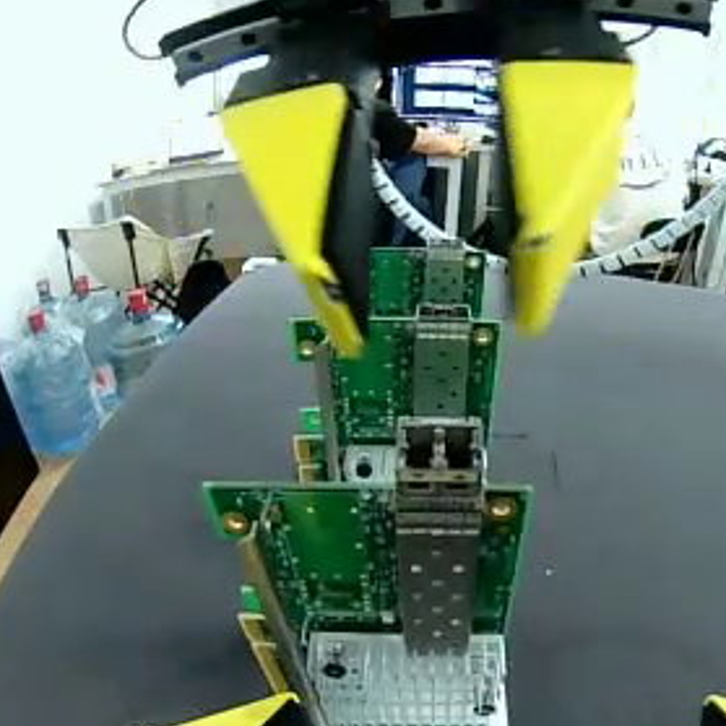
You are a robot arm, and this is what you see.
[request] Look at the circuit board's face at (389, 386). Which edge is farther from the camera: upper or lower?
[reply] the lower edge
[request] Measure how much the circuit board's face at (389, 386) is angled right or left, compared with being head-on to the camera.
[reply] left by 9 deg
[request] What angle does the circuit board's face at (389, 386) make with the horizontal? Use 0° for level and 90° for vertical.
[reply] 89 deg
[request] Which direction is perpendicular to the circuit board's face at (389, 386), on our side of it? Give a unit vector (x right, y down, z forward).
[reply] (-0.17, 0.45, -0.88)
